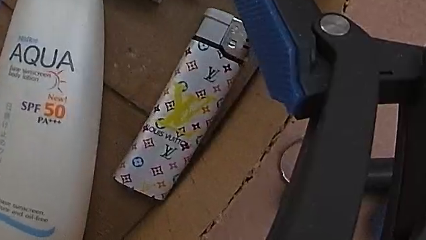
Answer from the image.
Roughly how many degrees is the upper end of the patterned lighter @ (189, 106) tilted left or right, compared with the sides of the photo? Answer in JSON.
{"direction": "right", "degrees": 29}
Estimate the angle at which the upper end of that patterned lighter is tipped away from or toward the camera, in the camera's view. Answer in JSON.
{"direction": "toward", "degrees": 2}
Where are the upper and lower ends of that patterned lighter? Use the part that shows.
(234, 15) and (138, 192)
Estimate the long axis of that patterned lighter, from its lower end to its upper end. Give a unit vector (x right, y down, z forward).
[0.42, -0.90, -0.05]
